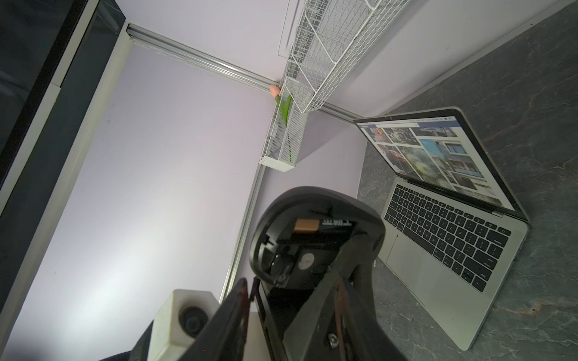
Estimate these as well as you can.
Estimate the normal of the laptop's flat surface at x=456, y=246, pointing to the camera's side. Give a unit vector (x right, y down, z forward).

[-0.95, -0.27, -0.17]

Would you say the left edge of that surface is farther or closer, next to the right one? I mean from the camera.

Farther.

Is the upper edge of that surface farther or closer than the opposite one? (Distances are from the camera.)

Farther.

